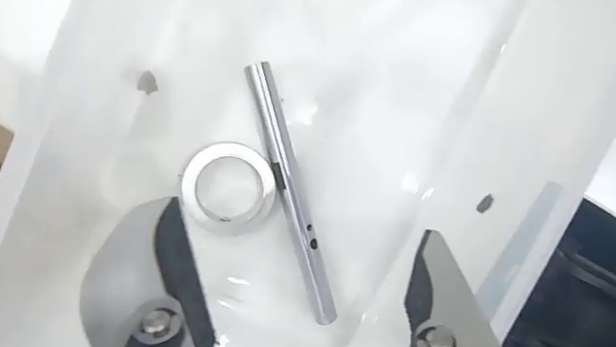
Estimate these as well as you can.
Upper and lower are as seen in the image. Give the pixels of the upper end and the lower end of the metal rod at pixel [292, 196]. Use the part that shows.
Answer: [255, 63] and [328, 323]
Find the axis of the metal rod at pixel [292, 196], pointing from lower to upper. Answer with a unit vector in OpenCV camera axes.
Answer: x=-0.26, y=-0.96, z=-0.12
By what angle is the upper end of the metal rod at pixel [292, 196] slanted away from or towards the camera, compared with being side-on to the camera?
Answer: 10° towards.
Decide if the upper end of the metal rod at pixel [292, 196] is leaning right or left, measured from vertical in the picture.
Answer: Left.
